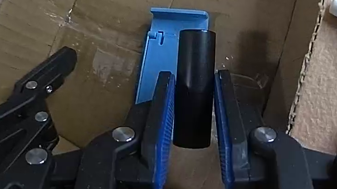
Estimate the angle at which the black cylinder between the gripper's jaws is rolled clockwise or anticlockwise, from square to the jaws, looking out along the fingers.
3 deg clockwise
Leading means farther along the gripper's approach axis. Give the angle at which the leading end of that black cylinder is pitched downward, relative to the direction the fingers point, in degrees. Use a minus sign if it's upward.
-62
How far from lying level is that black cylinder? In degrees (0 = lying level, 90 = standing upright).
7 deg
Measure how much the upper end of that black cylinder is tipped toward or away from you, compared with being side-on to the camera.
4 deg toward me
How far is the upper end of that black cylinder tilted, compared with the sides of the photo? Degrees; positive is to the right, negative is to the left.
3
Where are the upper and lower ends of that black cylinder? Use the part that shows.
column 197, row 29 and column 191, row 148
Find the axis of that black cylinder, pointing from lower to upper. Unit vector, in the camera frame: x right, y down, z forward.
[0.06, -0.99, -0.09]
